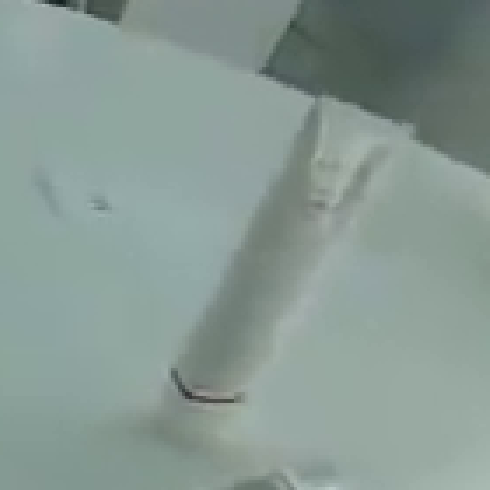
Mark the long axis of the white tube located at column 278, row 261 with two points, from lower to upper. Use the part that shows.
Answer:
column 194, row 418 and column 368, row 107
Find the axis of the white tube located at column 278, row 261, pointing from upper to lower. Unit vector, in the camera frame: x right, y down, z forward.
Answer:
x=-0.43, y=0.82, z=0.38
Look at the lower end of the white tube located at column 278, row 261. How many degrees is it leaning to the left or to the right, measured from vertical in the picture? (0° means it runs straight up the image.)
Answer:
29 degrees left
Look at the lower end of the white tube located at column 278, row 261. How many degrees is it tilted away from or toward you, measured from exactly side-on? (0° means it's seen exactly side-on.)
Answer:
24 degrees away
